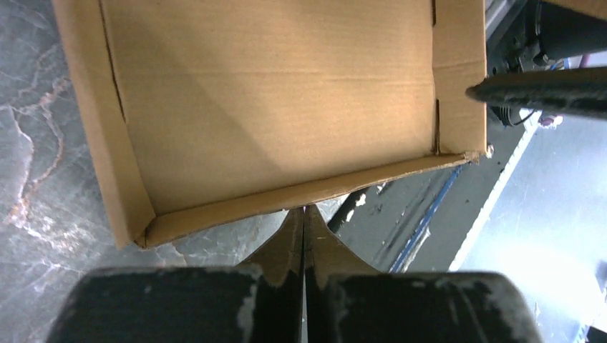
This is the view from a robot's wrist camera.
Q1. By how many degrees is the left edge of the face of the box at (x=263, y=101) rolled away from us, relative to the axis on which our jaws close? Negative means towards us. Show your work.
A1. Normal (right, down, forward): [0.51, 0.09, -0.86]
Line between the fingertips: [1.00, -0.01, -0.01]
Result: -31

